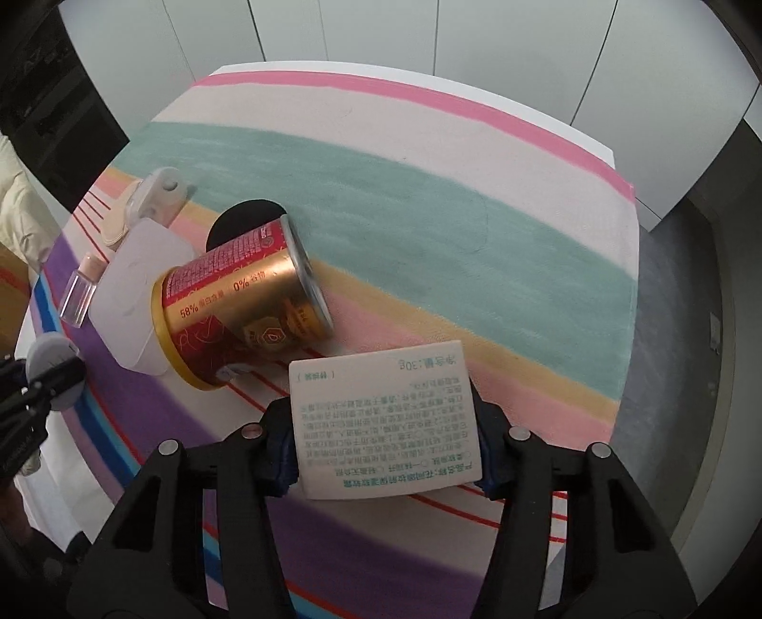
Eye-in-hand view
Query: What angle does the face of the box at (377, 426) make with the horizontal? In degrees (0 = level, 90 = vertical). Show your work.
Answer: Normal (right, down, forward): (-0.03, -0.33, -0.94)
Up: (-0.04, -0.34, -0.94)
Result: 1°
